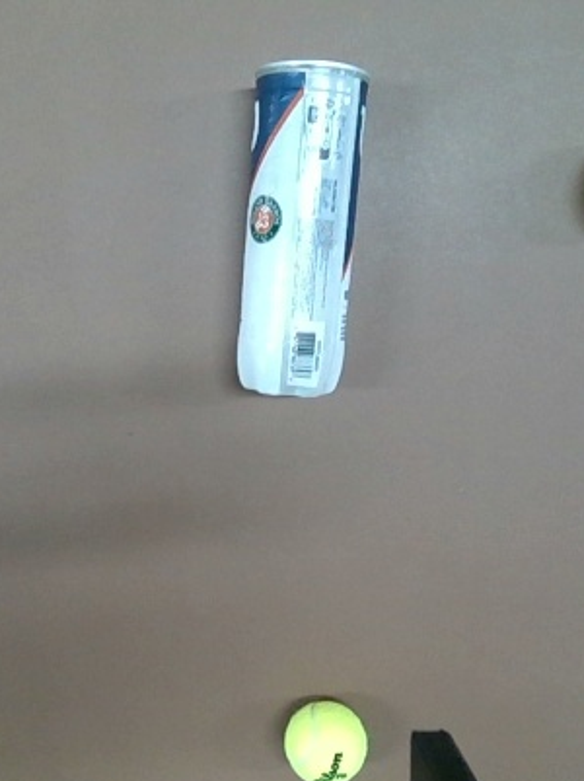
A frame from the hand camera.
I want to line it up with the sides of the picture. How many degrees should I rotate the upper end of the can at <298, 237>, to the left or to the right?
turn it 3 deg left
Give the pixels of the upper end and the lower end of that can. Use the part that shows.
<307, 62> and <290, 394>
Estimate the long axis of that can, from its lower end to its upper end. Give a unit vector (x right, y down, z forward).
x=0.05, y=-0.99, z=-0.12
